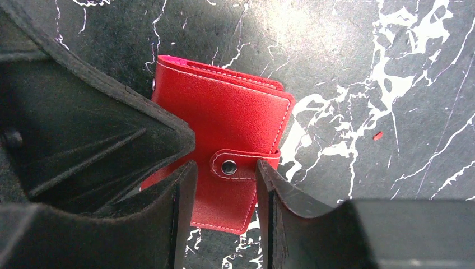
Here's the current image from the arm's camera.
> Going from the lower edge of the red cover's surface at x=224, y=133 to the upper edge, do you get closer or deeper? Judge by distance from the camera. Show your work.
Normal (right, down, forward): (0.04, 0.36, -0.93)
Result: closer
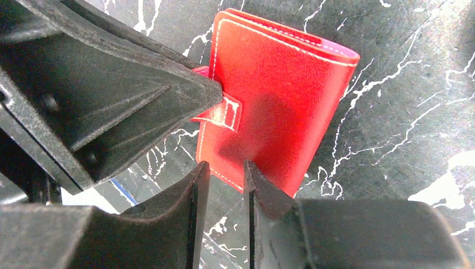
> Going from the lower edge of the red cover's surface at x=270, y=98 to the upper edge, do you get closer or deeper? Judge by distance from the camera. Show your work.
Normal (right, down, forward): (-0.56, 0.36, -0.74)
Result: closer
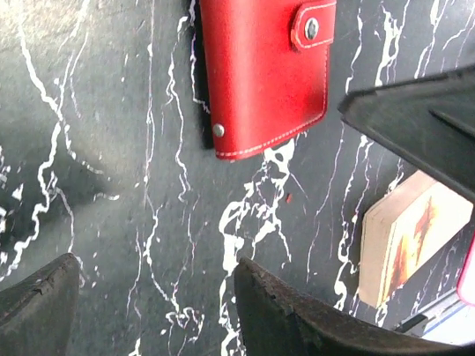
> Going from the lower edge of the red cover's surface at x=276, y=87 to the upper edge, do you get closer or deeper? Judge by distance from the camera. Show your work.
Normal (right, down, forward): (0.72, 0.26, -0.65)
Result: closer
